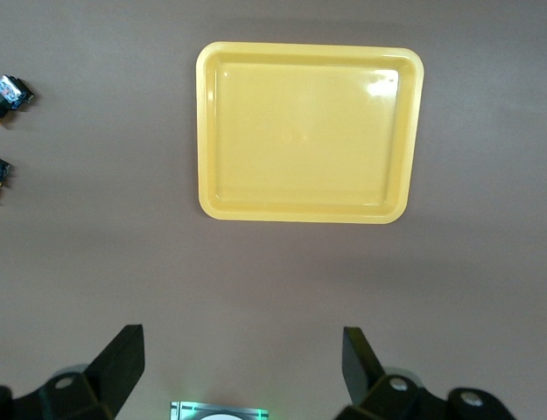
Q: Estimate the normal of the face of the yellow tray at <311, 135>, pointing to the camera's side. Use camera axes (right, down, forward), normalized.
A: x=0.01, y=0.25, z=-0.97
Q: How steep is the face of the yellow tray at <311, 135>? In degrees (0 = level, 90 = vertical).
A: 0 deg
